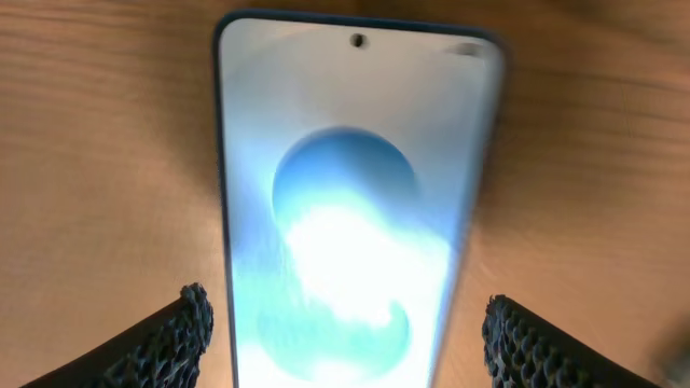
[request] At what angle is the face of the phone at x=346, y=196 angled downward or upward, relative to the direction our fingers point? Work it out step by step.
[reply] Normal (right, down, forward): (0.00, 0.37, -0.93)
Fingers: (0.01, -0.44, 0.90)
Result: 5 degrees upward
